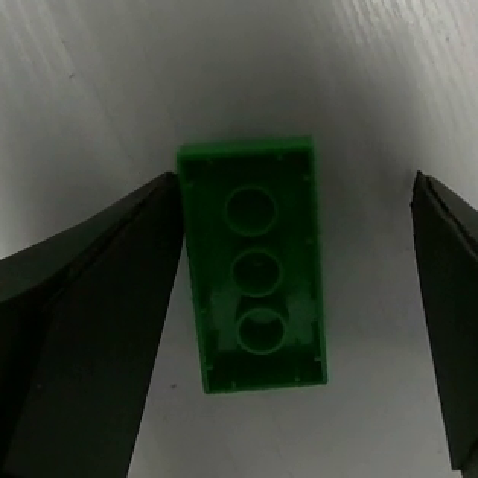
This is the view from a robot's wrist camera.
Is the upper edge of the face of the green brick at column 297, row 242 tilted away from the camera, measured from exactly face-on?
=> No
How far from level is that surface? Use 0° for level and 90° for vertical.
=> 2°
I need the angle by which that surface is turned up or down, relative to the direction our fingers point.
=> Up by 38°
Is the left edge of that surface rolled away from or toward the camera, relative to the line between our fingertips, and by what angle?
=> Toward by 2°
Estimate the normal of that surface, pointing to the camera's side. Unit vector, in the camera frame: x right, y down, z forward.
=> [-0.10, 0.41, -0.91]
